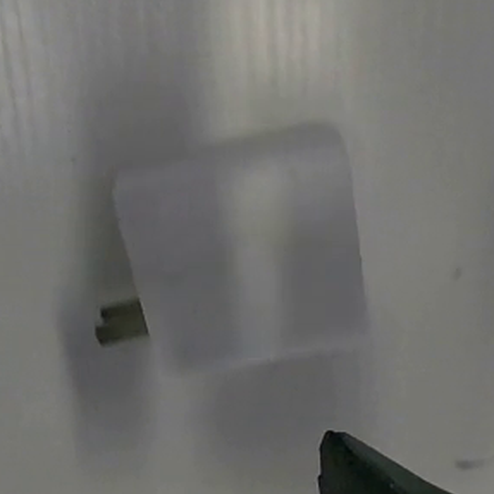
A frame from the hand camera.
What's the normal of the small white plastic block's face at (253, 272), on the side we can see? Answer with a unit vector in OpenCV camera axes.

x=0.11, y=0.28, z=-0.95

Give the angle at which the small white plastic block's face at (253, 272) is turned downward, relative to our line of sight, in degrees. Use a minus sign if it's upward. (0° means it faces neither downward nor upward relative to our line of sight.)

19

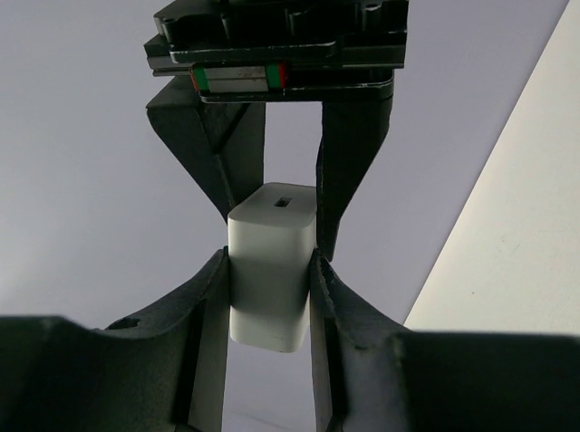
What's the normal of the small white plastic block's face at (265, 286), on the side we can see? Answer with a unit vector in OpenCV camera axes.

x=-0.15, y=0.39, z=-0.91

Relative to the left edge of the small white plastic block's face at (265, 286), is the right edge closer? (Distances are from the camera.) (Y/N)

Y

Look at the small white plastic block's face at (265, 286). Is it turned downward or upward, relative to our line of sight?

downward

